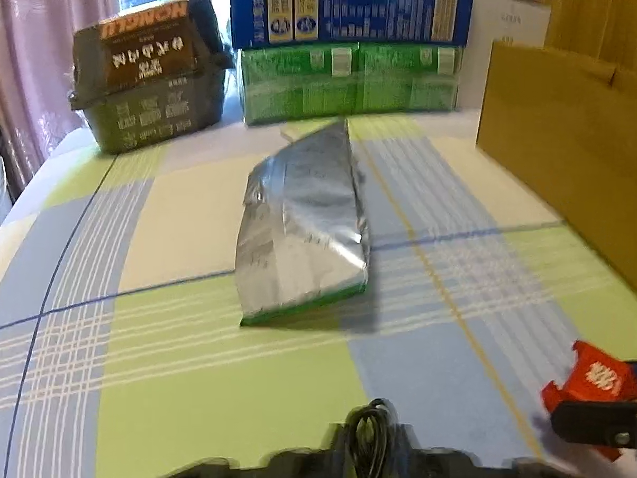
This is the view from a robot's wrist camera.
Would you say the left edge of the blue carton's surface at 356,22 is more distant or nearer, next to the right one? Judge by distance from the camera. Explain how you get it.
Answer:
Normal (right, down, forward): x=0.19, y=0.58, z=-0.80
Result: nearer
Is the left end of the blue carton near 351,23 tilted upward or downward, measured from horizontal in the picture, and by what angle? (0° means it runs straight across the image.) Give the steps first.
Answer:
Ends: left 231,33; right 470,31
Result: downward by 1°
